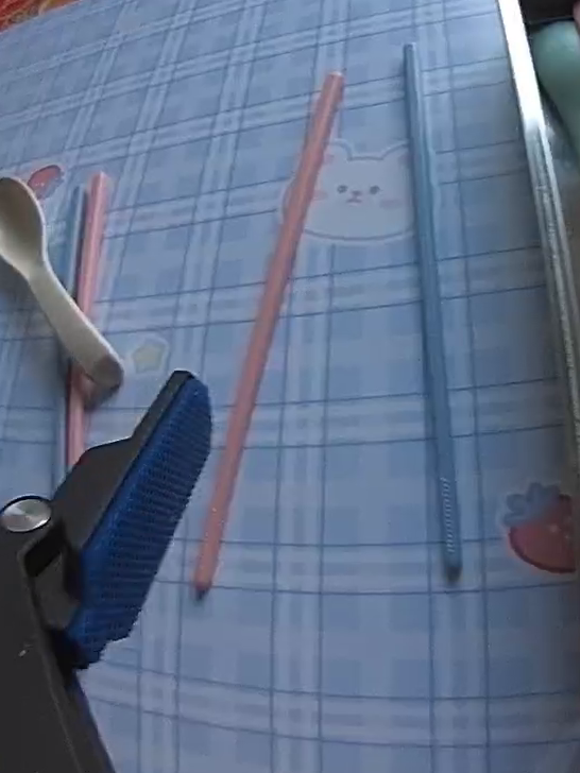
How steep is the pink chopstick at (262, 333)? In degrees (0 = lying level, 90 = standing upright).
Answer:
0 deg
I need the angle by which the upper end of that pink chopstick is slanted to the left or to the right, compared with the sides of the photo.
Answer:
right by 15 deg
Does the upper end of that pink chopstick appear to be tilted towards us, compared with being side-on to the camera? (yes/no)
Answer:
no
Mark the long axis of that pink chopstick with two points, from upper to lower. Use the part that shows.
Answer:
(338, 71) and (199, 595)
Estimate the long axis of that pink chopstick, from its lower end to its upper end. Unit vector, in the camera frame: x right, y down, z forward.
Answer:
(0.22, -0.94, 0.27)
